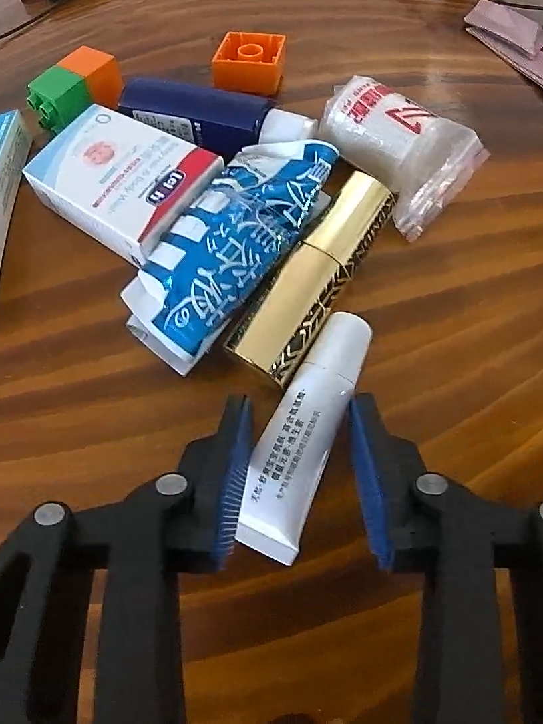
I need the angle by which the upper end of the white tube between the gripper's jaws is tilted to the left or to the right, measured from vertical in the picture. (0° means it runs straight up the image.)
to the right by 21 degrees
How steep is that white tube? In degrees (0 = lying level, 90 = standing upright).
2 degrees
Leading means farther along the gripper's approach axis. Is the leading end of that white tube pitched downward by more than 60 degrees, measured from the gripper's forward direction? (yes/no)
no
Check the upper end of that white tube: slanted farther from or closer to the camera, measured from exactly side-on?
farther from the camera
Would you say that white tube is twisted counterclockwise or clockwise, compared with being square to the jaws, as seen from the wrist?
clockwise
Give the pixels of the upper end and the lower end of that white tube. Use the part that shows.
(347,312) and (255,553)
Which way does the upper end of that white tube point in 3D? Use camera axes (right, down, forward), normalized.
(0.37, -0.89, 0.27)
